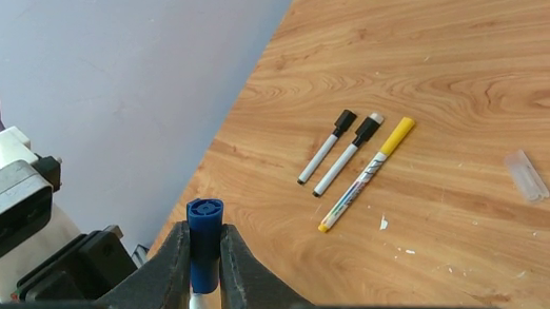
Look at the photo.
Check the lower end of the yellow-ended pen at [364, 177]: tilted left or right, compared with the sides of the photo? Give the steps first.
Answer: Ends: lower [321, 231]; upper [411, 119]
Result: Left.
